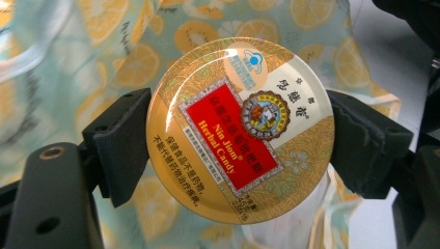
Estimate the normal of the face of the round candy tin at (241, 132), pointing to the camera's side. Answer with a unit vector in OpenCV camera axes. [-0.04, 0.05, -1.00]
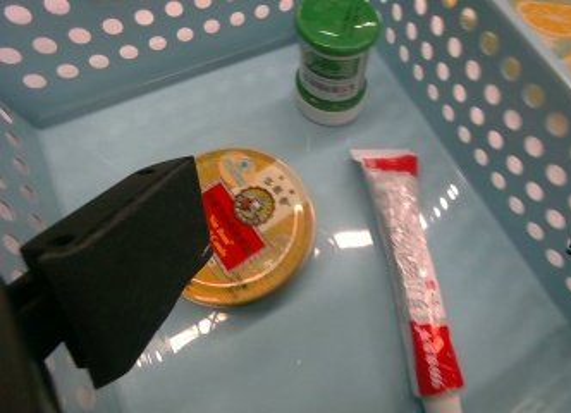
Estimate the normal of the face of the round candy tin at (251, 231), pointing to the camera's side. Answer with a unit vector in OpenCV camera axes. [-0.08, -0.34, -0.94]
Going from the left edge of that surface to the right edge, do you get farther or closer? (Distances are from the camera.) Closer
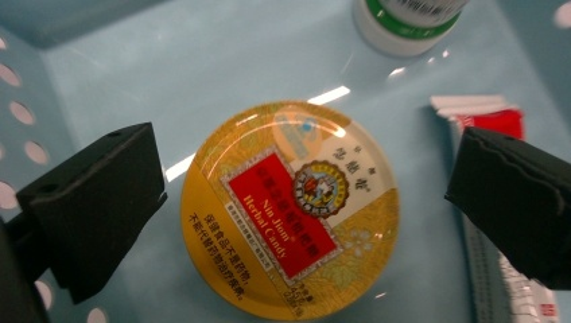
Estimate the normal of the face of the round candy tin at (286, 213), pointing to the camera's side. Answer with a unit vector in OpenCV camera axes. [0.03, -0.06, -1.00]
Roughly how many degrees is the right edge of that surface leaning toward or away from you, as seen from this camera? Away from me by 2 degrees
